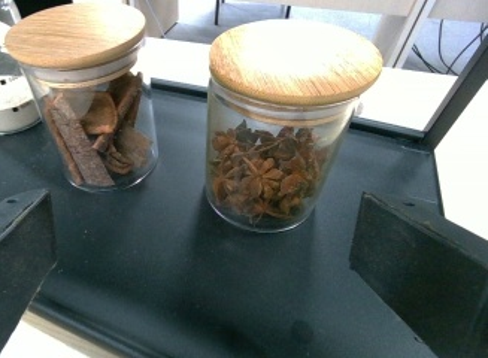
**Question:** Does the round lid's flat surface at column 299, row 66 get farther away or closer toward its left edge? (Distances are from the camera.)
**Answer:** Closer

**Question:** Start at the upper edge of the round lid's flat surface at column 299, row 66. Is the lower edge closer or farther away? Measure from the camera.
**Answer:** Closer

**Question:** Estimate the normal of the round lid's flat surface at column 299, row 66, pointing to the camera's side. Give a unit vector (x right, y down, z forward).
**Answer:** [0.11, -0.68, -0.73]

